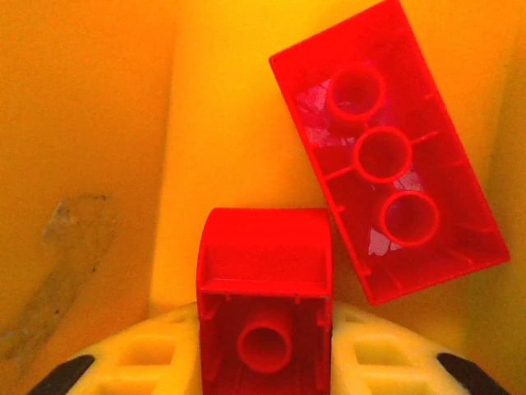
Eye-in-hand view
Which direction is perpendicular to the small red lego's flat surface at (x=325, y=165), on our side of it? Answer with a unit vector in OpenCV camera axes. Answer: [-0.13, 0.13, -0.98]
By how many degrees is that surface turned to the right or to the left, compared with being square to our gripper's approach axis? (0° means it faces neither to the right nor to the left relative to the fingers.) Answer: left by 8°
